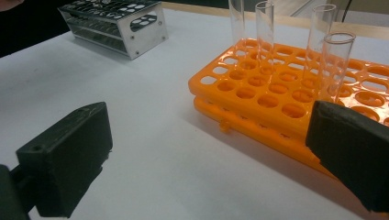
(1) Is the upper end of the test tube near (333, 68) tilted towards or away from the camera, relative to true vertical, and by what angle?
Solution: 3 deg towards
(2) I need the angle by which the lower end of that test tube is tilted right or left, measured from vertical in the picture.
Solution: 10 deg left
